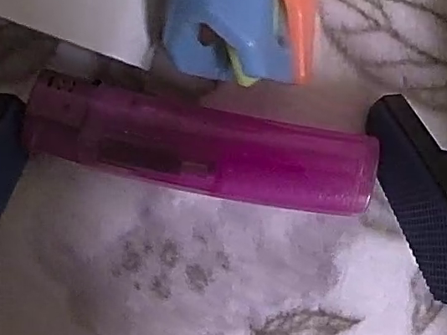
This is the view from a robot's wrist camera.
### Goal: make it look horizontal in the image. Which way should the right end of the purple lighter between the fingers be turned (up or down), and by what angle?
Turn it 12° up.

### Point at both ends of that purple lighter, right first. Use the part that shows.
(374, 180) and (26, 107)

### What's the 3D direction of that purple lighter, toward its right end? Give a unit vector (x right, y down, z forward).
x=0.98, y=0.20, z=0.01

